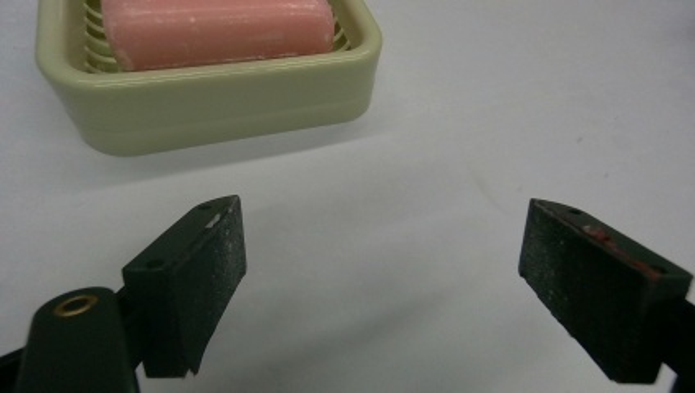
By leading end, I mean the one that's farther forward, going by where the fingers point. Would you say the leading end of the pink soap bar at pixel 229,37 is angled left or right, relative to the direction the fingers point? Right.
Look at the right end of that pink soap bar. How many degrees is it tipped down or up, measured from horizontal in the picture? 3° up.
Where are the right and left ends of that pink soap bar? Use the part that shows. 333,31 and 108,44
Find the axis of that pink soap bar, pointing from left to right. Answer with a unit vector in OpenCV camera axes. x=0.93, y=-0.19, z=0.31
